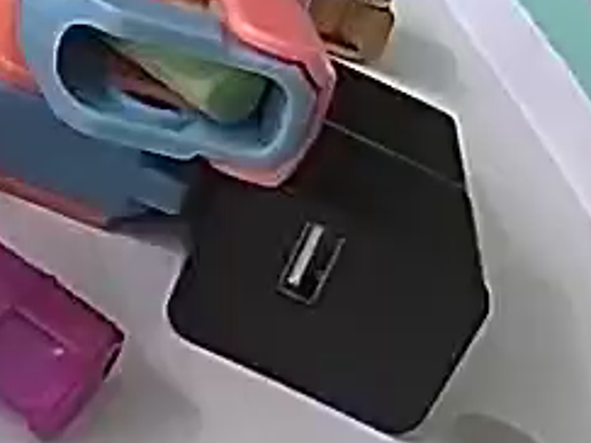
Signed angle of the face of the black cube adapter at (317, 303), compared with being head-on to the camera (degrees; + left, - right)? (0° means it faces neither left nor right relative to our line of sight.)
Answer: 3
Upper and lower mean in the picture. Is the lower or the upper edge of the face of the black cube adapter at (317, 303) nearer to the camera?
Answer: The upper edge.
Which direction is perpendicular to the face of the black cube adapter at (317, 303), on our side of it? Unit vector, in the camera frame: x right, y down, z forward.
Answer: (-0.05, 0.50, -0.87)
